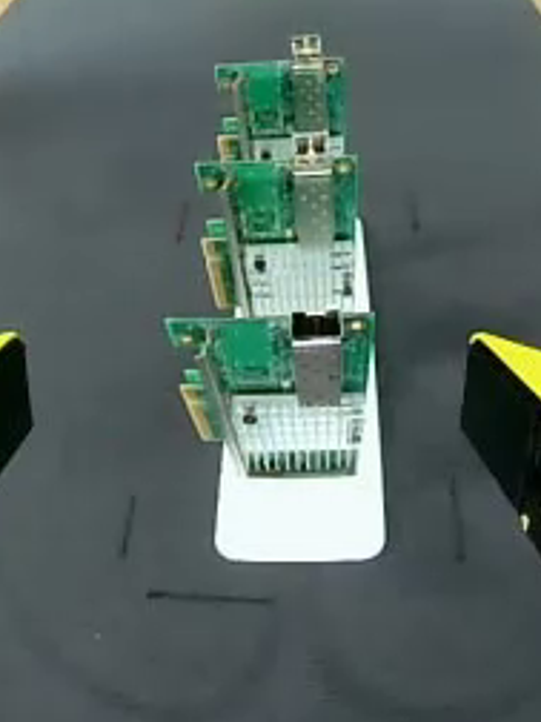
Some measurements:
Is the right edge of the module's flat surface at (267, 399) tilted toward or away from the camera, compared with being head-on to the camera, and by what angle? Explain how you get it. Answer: Normal (right, down, forward): x=-0.01, y=0.83, z=-0.56
Result: 1 deg toward the camera.
